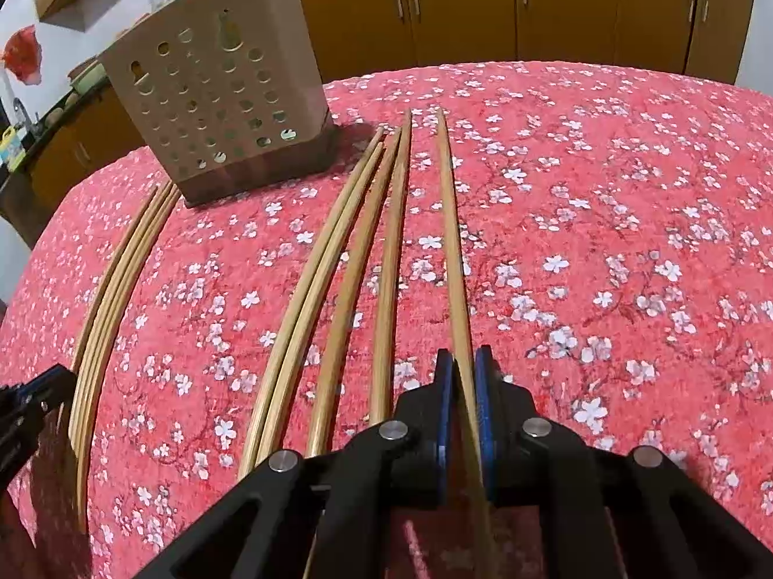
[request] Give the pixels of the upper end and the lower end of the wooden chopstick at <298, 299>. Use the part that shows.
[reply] <381, 126> and <242, 479>
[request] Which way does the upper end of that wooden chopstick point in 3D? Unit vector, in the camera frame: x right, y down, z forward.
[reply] x=0.24, y=-0.84, z=0.49
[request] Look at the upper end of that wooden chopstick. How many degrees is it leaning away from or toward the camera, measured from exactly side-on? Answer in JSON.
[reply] {"direction": "away", "degrees": 31}
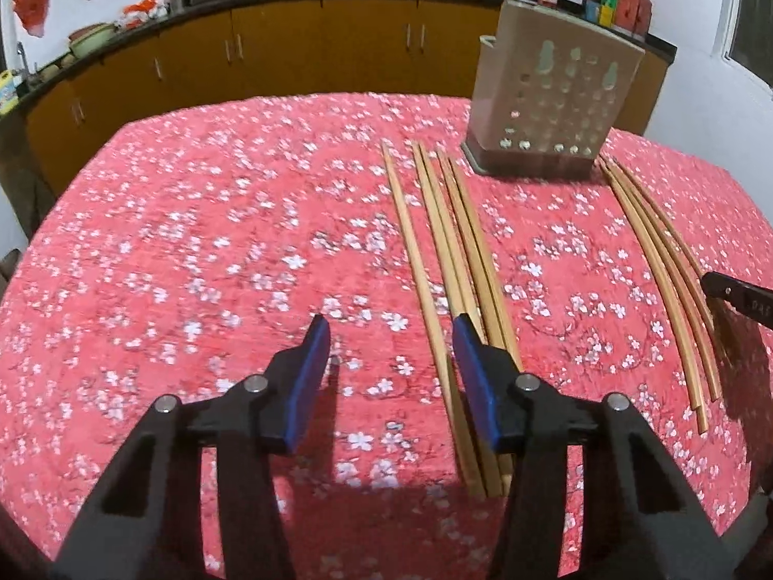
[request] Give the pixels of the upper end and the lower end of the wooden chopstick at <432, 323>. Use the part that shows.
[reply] <383, 145> and <476, 498>
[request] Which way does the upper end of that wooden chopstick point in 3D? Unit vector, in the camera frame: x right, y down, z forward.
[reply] x=-0.15, y=-0.82, z=0.54
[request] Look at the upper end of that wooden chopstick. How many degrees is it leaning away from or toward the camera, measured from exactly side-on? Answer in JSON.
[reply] {"direction": "away", "degrees": 37}
